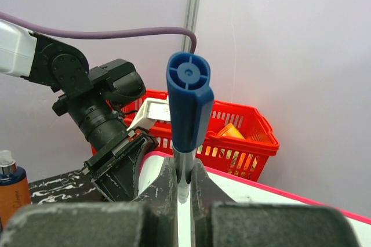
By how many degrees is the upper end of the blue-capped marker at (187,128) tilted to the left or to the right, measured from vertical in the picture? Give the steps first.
Ends: upper (192,52); lower (182,202)
Result: 4 deg to the right.
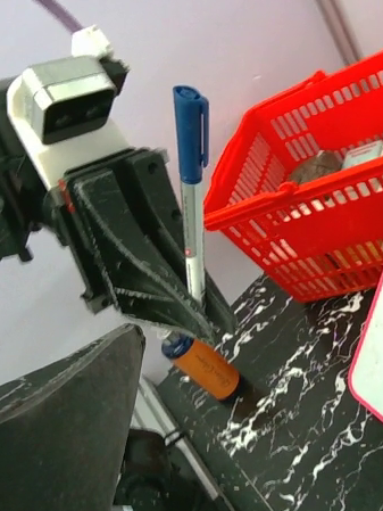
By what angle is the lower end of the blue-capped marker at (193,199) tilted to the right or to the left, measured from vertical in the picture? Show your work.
Ends: lower (196,304); upper (189,86)
Result: 2 deg to the right.
